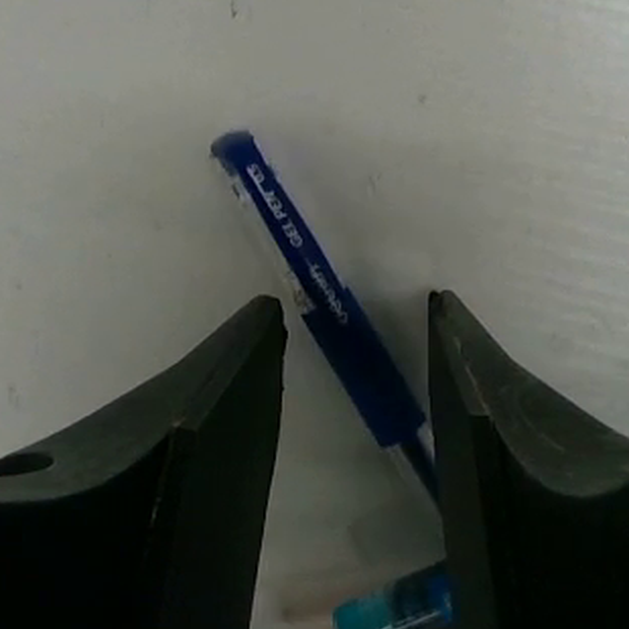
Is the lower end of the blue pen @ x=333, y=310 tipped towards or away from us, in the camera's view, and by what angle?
Away by 6 degrees
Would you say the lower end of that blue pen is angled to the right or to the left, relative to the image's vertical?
Right
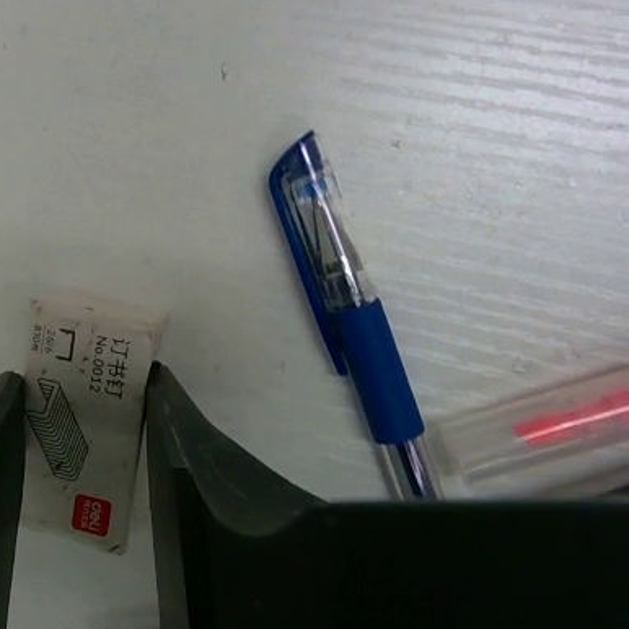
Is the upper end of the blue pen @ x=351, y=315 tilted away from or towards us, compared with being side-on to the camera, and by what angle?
Towards by 4 degrees
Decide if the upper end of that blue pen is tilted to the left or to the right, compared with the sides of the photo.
Left
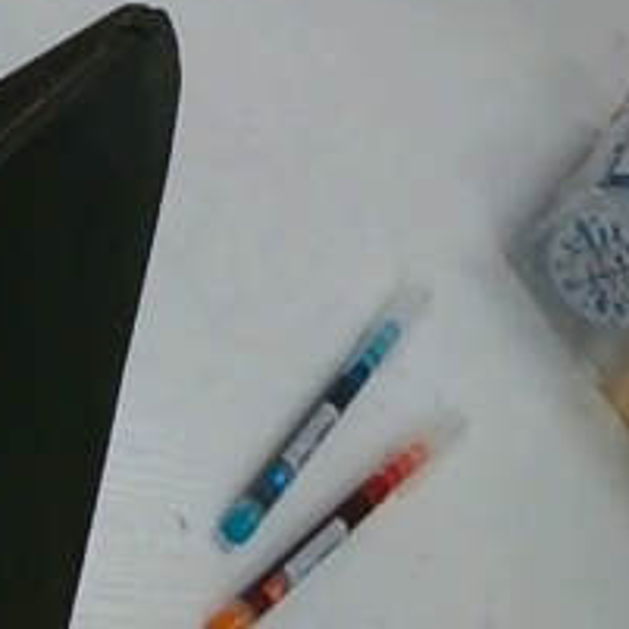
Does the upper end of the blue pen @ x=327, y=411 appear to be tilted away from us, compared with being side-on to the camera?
Yes
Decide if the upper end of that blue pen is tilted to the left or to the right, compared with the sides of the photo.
Right
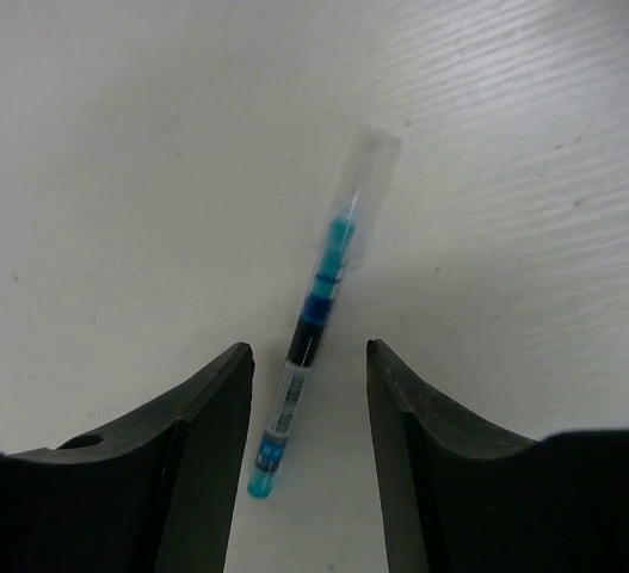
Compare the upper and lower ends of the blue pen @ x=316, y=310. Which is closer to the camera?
Upper
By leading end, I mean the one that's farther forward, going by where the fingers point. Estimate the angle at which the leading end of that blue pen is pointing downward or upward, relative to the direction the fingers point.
Up by 54 degrees
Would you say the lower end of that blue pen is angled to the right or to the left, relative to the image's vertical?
Left
